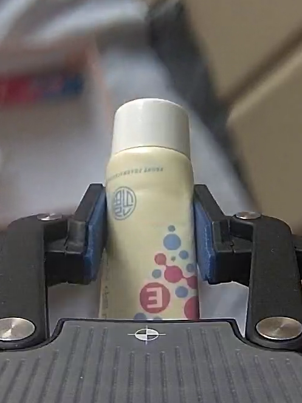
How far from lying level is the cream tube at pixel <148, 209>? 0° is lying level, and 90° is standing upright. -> 1°
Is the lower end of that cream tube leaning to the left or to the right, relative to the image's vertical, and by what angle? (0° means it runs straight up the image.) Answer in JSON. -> {"direction": "none", "degrees": 0}
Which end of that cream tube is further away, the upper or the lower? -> the upper end
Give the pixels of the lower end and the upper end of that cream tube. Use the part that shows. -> <147, 320> and <149, 98>
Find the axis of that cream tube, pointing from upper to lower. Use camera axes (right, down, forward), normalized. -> x=0.00, y=0.93, z=-0.37
